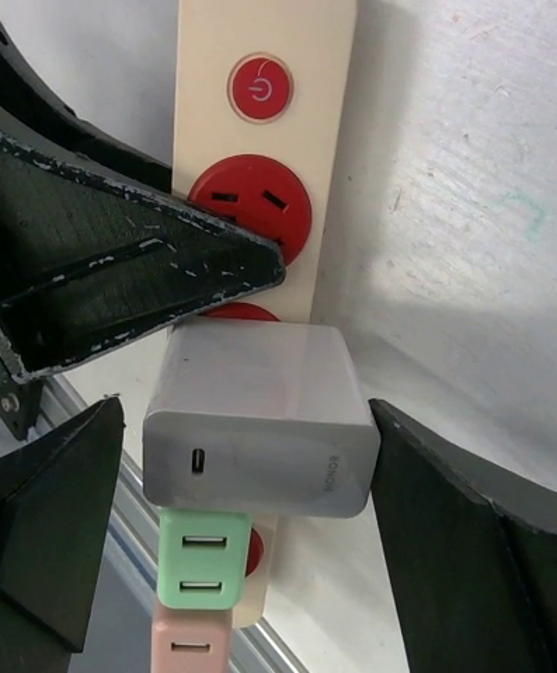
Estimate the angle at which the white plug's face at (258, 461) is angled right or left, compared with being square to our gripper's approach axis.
0 degrees
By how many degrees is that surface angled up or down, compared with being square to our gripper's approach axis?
Up by 29 degrees
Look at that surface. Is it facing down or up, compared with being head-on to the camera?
Down
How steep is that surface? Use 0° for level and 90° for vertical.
41 degrees
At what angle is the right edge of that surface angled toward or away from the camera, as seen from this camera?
Away from the camera by 1 degree
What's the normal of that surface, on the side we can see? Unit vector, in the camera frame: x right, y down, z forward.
(0.05, 0.34, -0.94)
